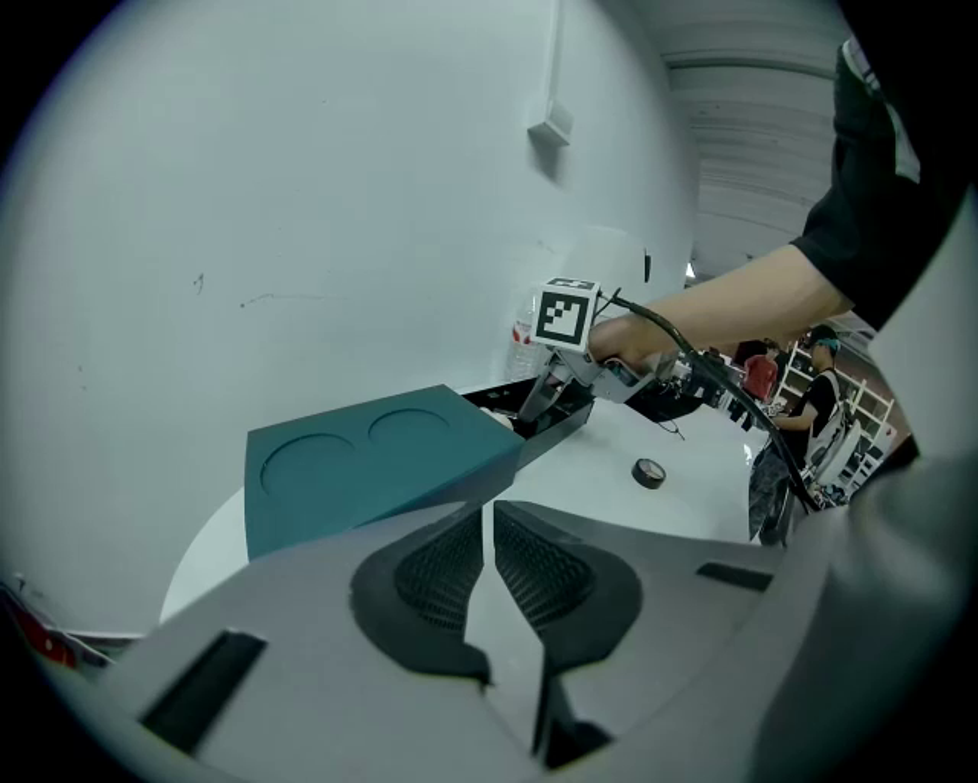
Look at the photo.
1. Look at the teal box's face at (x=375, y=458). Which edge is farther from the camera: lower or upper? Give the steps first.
Normal (right, down, forward): x=0.15, y=-0.89, z=-0.43
Result: Upper
